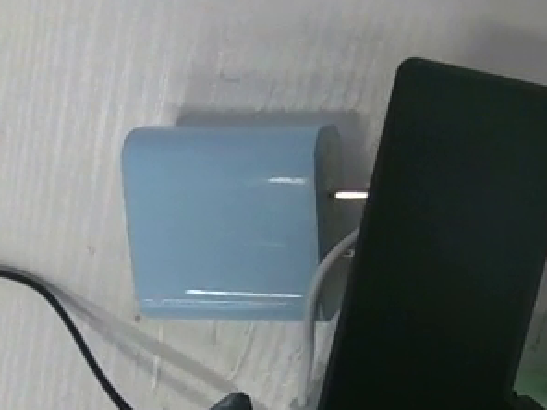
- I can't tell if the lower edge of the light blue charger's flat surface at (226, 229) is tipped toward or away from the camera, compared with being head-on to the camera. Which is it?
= away
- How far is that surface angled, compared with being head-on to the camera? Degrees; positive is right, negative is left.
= -18
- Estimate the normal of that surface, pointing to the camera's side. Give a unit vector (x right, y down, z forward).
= (-0.26, 0.12, -0.96)
